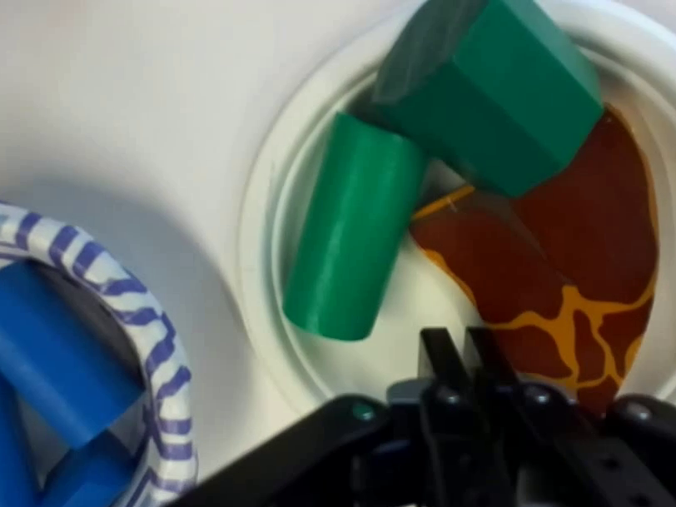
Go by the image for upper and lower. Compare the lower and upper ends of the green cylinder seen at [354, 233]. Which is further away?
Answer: Lower
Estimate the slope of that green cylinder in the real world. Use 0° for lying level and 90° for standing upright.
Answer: 2°
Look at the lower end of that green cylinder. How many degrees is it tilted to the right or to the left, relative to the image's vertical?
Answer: Left by 18°
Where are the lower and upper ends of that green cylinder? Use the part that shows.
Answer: [321, 335] and [388, 126]
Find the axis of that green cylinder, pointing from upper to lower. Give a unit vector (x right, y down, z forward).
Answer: [-0.29, 0.92, 0.27]
